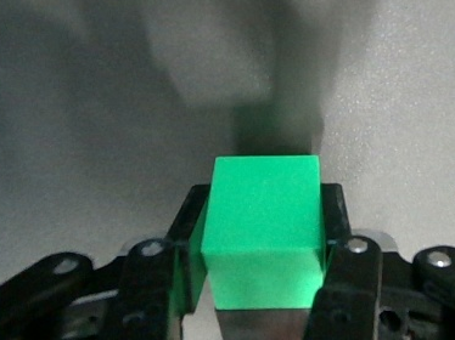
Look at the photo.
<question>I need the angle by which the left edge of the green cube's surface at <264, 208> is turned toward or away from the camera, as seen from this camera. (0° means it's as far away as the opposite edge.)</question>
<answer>5° away from the camera</answer>
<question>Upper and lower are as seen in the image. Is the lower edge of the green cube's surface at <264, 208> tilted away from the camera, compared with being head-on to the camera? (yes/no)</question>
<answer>No</answer>
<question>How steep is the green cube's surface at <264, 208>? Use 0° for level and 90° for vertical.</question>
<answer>87°</answer>
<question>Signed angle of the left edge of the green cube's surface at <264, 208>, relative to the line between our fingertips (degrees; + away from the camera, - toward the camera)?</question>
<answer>1</answer>
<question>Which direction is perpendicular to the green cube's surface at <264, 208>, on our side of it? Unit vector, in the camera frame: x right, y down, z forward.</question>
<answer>x=-0.12, y=-0.65, z=-0.75</answer>
